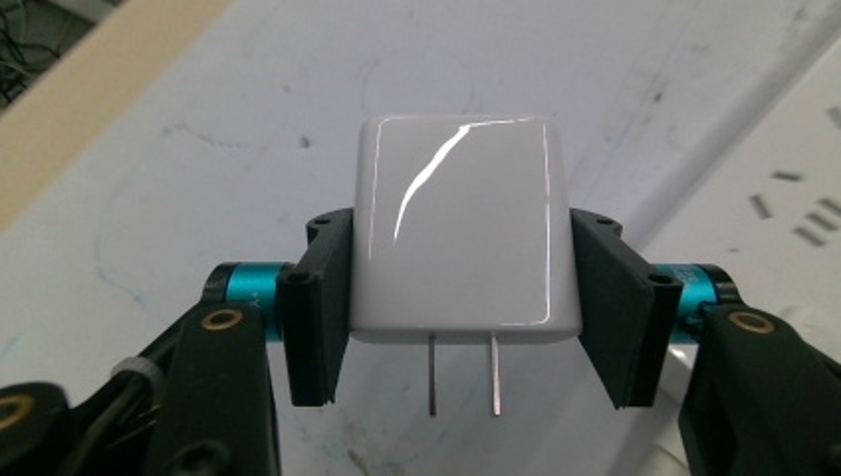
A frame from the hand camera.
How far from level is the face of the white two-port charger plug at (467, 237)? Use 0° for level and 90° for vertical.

7°.

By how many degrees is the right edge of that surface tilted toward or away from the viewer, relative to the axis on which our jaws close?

4° toward the viewer.

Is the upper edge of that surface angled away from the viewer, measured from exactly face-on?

Yes.

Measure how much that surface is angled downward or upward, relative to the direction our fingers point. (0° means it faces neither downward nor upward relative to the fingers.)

34° upward.

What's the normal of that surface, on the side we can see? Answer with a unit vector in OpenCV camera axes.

(-0.07, -0.27, -0.96)

